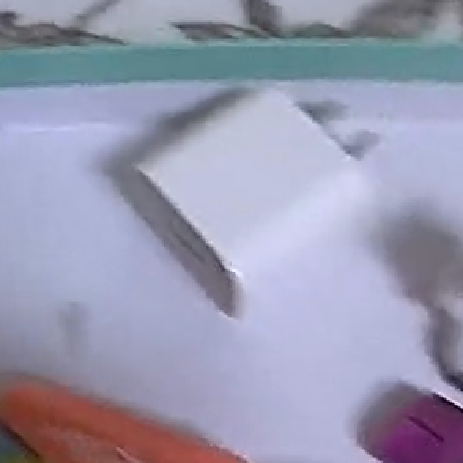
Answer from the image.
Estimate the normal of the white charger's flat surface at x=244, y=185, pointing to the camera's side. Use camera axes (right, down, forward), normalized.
(0.01, -0.47, -0.88)
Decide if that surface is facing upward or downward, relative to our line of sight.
upward
